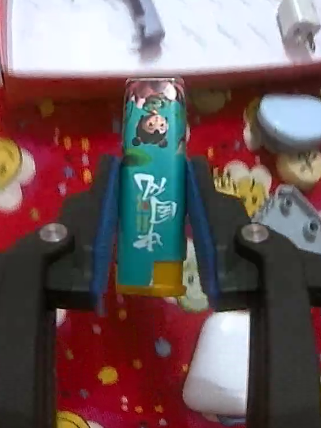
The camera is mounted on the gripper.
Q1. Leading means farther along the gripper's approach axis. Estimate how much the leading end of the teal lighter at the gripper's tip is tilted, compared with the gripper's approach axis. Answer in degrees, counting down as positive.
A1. -46

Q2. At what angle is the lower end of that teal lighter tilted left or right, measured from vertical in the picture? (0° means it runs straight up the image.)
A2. left by 1°

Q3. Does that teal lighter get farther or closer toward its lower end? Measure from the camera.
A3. closer

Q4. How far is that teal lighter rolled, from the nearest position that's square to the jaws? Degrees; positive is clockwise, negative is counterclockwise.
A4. 2

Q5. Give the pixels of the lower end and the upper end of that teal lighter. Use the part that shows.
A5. 151,296 and 155,77

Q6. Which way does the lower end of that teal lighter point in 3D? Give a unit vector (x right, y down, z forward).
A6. [-0.01, 0.99, -0.10]

